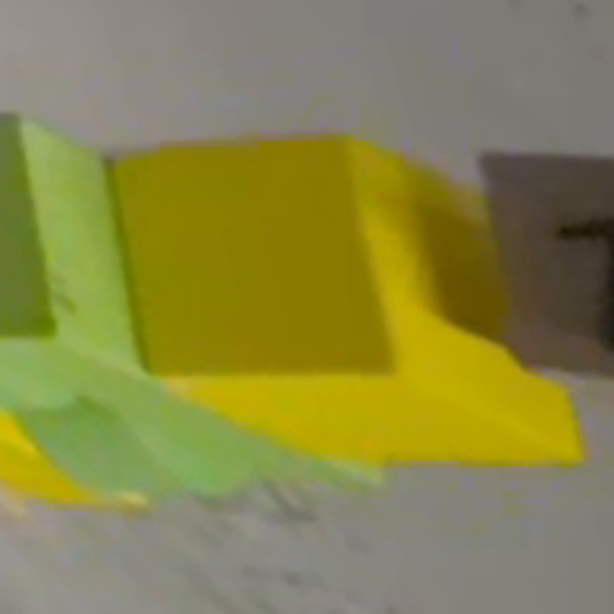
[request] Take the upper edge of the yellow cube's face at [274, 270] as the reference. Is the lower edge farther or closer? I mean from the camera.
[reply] Closer
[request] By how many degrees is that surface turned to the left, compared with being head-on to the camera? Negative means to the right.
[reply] 29
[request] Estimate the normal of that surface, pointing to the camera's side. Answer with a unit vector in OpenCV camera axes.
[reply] [-0.46, -0.26, -0.85]
